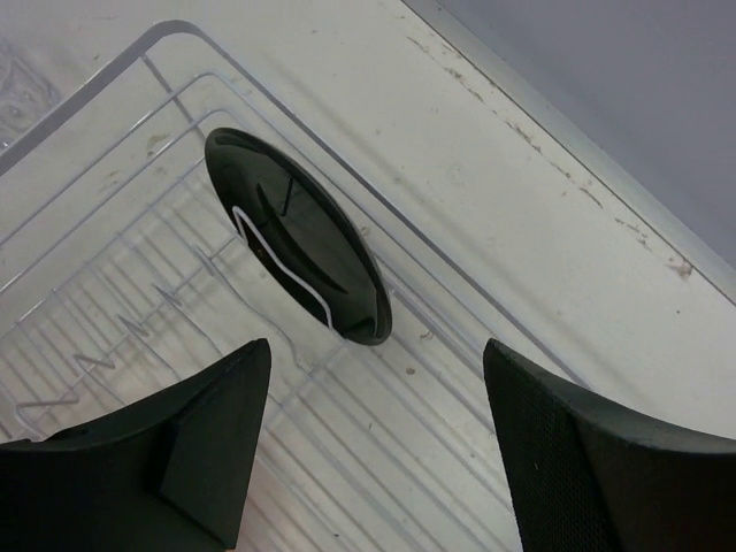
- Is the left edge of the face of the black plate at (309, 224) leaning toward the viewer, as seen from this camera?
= No
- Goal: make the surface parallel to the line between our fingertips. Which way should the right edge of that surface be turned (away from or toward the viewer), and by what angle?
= Turn it away from the viewer by 40 degrees
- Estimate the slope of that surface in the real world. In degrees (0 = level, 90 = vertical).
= 72 degrees
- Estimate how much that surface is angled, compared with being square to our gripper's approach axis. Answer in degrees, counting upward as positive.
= -5
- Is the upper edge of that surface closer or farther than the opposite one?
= Closer
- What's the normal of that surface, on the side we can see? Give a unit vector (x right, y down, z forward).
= x=-0.65, y=0.62, z=-0.43
